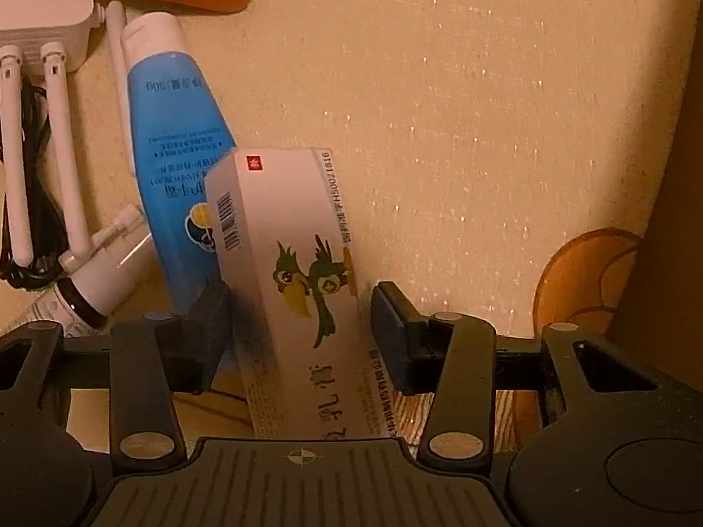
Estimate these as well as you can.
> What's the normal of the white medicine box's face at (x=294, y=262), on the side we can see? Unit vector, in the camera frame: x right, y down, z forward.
(0.37, -0.24, -0.90)
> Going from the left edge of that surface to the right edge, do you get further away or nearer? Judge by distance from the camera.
Further away
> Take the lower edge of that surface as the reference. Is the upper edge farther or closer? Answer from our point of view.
Farther
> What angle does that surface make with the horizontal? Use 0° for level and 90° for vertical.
21°
